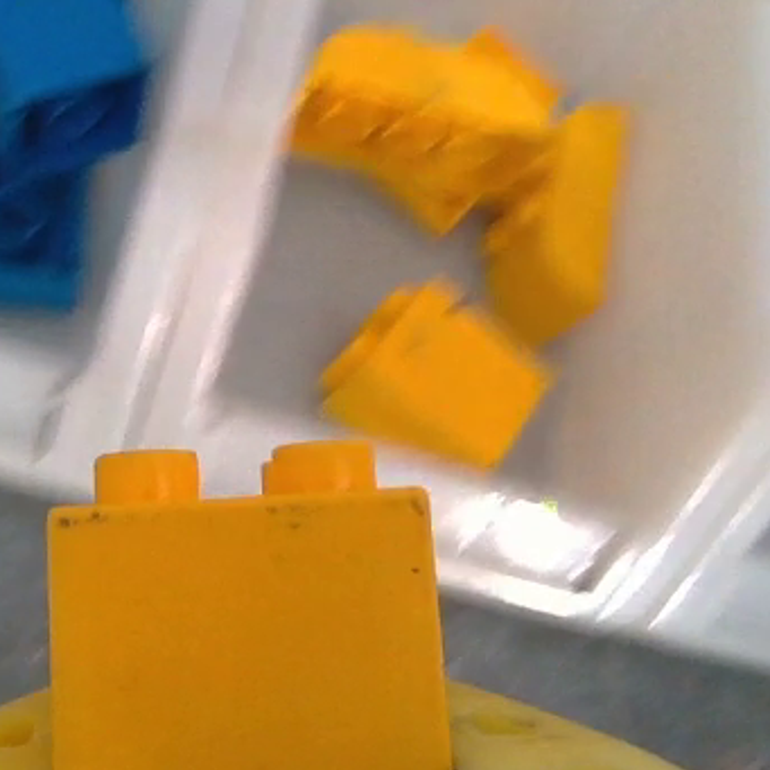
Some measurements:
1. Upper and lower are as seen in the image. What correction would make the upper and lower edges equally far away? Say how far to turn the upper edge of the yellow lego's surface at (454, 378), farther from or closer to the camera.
Turn it closer to the camera by 19°.
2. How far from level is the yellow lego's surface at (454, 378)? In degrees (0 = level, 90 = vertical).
2°.
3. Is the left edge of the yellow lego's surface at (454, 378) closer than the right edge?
Yes.
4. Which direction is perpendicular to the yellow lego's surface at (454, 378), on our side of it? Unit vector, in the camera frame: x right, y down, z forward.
x=0.34, y=-0.28, z=-0.90
